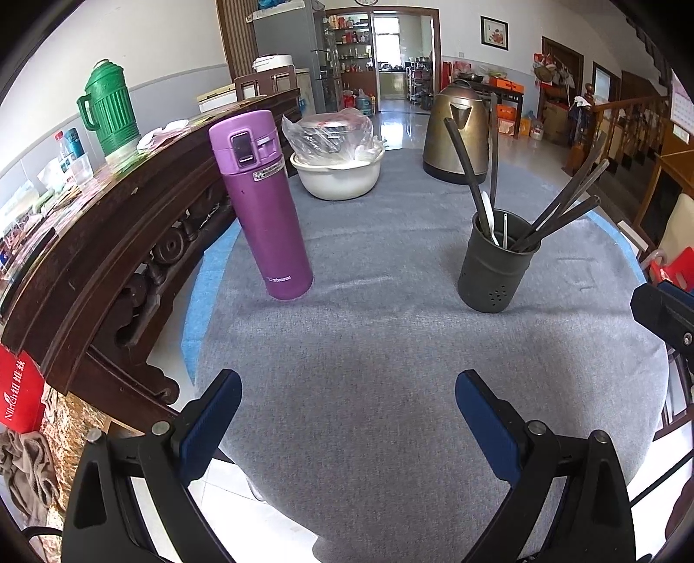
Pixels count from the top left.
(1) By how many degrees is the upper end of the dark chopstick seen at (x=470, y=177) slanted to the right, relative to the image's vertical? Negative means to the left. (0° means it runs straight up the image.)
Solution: -19
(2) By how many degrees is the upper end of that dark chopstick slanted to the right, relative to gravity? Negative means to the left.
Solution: -22
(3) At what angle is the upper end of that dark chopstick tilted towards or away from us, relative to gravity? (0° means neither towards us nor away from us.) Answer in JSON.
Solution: {"direction": "towards", "degrees": 22}
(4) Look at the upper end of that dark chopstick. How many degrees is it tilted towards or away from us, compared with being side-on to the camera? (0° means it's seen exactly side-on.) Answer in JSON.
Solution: {"direction": "towards", "degrees": 43}
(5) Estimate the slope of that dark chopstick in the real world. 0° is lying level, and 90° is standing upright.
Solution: 60°
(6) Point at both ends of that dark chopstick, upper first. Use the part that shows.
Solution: (x=447, y=117) and (x=488, y=239)
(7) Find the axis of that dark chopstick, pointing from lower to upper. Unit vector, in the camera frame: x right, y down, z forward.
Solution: x=-0.55, y=-0.44, z=-0.71
